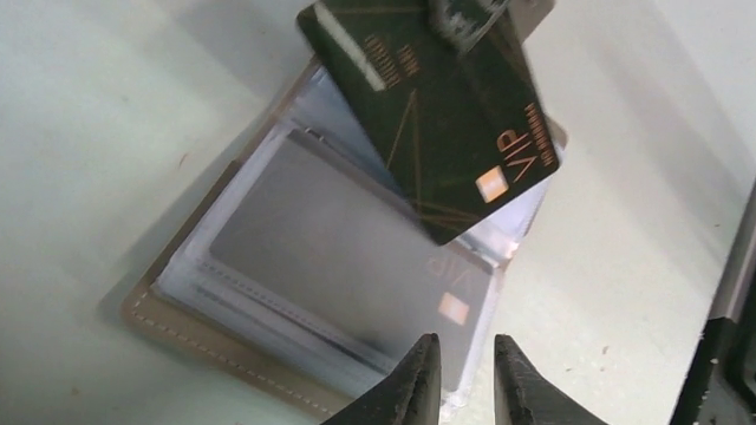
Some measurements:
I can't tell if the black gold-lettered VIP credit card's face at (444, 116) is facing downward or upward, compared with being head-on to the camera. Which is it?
Downward.

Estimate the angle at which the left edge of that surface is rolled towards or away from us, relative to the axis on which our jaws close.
Towards us by 21°.

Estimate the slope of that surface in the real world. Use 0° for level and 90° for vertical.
47°.

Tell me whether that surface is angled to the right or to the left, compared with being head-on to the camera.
To the right.

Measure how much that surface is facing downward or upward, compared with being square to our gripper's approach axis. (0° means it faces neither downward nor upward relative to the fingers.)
Upward by 11°.

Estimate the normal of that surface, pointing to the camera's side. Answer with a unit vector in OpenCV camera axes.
[0.21, 0.49, -0.85]

